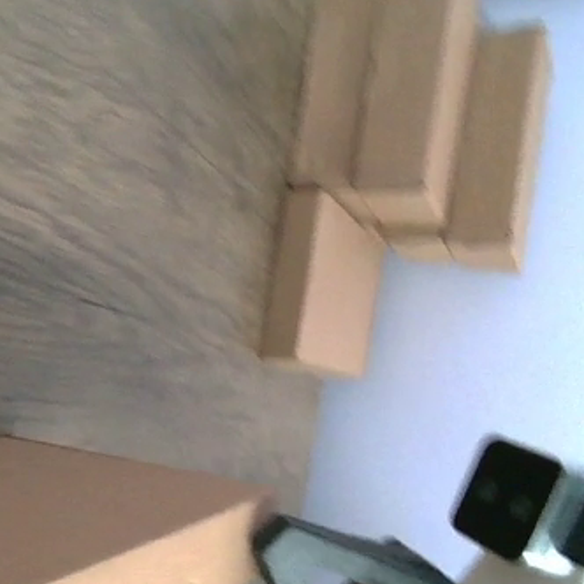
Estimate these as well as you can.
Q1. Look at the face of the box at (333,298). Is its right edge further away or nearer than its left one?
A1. further away

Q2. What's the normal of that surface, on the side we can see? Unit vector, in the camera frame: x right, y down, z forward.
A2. [0.93, 0.07, -0.36]

